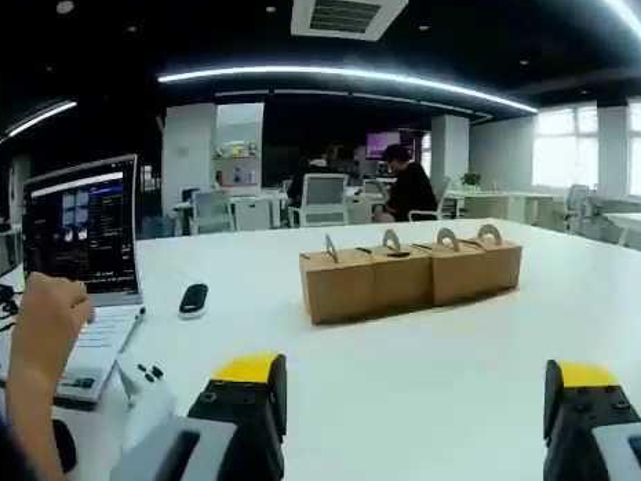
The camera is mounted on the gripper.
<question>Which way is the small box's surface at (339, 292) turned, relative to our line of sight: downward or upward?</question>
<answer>Down</answer>
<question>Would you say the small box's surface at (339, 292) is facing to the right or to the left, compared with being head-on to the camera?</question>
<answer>Right</answer>
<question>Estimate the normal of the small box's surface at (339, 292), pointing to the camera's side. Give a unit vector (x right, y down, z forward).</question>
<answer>(0.16, 0.21, -0.97)</answer>
